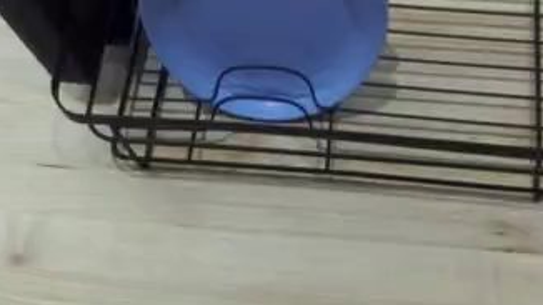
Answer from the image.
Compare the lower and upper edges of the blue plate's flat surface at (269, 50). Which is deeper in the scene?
The lower edge.
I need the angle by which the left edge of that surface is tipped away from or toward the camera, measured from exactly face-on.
Away from the camera by 6°.
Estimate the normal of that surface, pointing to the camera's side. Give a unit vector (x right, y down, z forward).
[-0.10, 0.44, -0.89]
